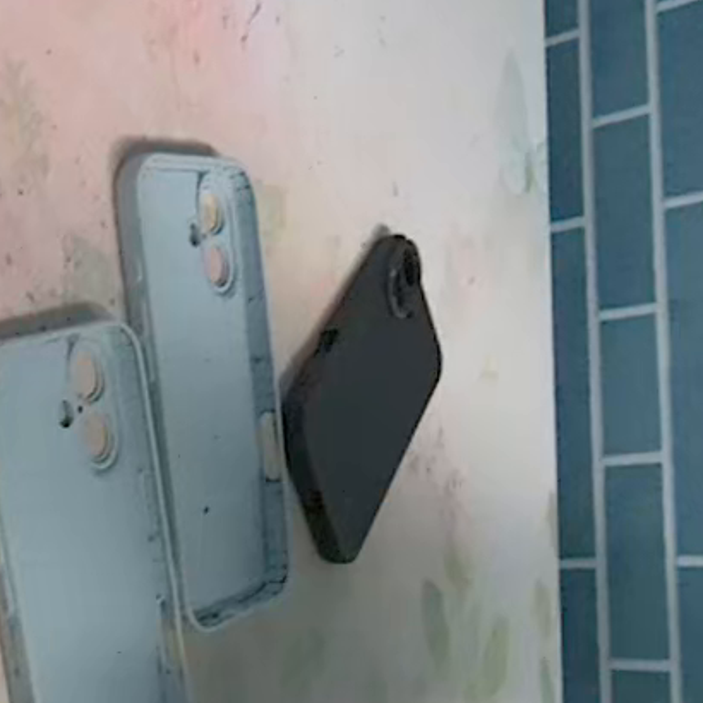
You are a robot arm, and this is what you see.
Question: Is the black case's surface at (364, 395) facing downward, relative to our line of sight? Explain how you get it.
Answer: Normal (right, down, forward): x=0.91, y=-0.11, z=-0.40
Result: Nope

